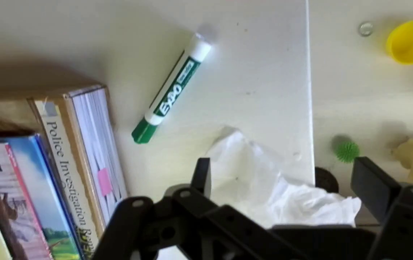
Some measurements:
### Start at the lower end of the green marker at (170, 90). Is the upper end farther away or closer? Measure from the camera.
Closer.

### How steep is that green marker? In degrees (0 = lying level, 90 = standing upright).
1 degree.

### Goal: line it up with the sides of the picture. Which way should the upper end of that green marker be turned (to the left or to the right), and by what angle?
Turn it 33 degrees to the left.

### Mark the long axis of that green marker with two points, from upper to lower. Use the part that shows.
(205, 38) and (136, 142)

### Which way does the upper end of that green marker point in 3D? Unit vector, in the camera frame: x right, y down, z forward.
x=0.56, y=-0.75, z=-0.36

